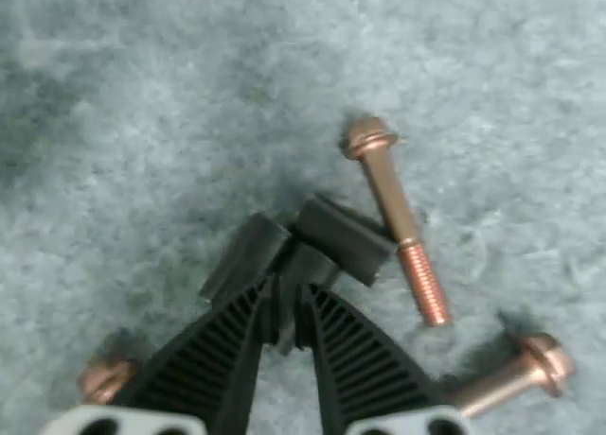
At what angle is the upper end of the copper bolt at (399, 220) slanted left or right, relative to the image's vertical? 21° left
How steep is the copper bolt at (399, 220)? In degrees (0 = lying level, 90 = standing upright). 5°
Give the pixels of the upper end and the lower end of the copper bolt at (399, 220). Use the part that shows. (361, 120) and (439, 325)
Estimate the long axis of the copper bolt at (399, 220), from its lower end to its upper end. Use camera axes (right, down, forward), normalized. [-0.31, -0.93, 0.18]
